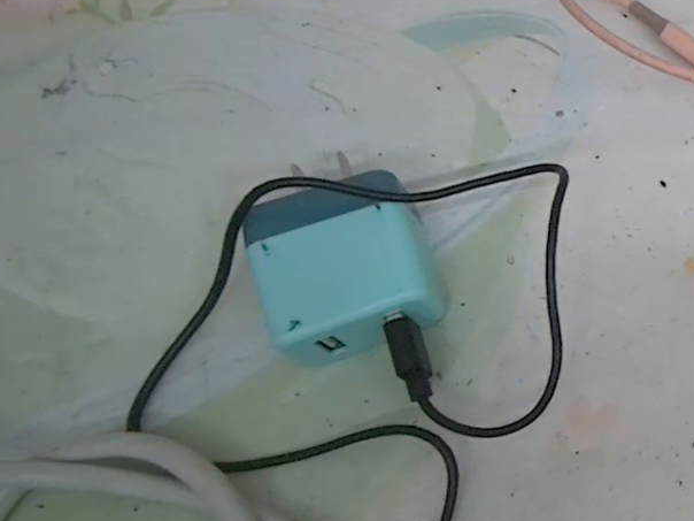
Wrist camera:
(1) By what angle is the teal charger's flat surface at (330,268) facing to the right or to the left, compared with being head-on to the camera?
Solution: to the left by 22 deg
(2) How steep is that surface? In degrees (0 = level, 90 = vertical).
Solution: 6 deg
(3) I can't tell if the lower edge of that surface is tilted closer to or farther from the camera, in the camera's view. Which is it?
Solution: closer to the camera
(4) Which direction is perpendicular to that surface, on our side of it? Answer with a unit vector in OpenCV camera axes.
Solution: (-0.34, -0.32, -0.88)
